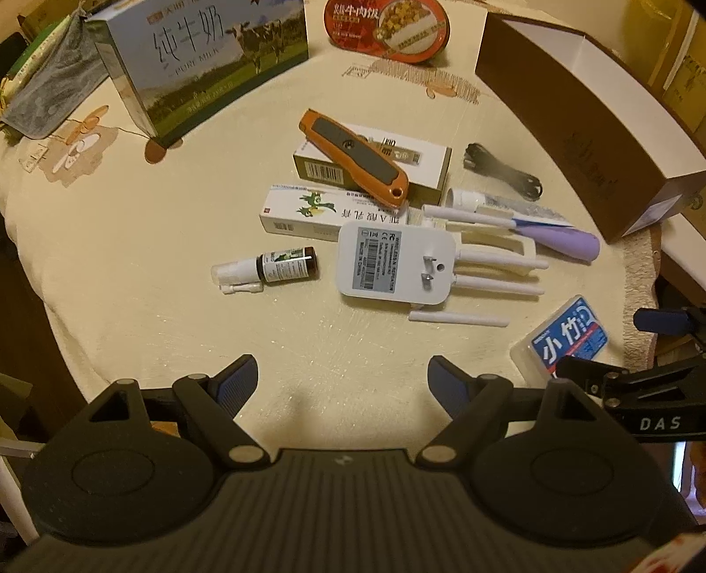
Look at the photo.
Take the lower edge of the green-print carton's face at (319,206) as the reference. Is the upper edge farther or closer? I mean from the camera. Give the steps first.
Normal (right, down, forward): x=-0.01, y=-0.38, z=-0.92
Result: farther
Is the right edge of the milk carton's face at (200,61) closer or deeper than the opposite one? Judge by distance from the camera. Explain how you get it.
Normal (right, down, forward): x=0.76, y=0.59, z=-0.27
Result: deeper
